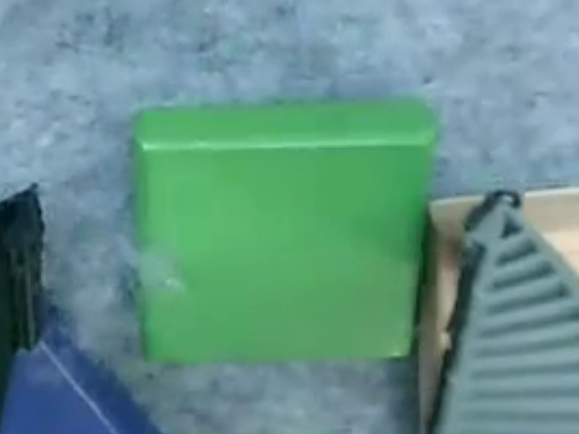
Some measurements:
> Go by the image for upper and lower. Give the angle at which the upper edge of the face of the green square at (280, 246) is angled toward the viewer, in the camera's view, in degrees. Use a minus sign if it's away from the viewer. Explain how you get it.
Normal (right, down, forward): x=0.15, y=0.56, z=-0.81
Result: 36
